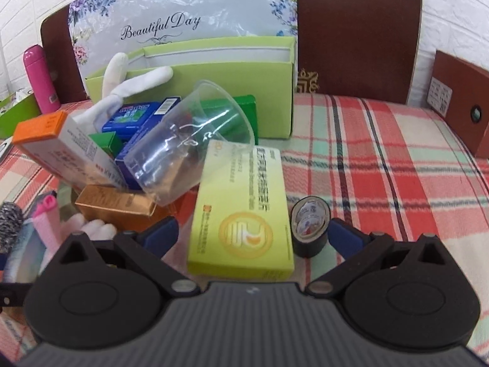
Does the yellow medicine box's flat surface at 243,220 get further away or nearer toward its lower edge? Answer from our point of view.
Nearer.
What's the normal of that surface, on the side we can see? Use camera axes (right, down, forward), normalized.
(0.02, -0.65, -0.76)
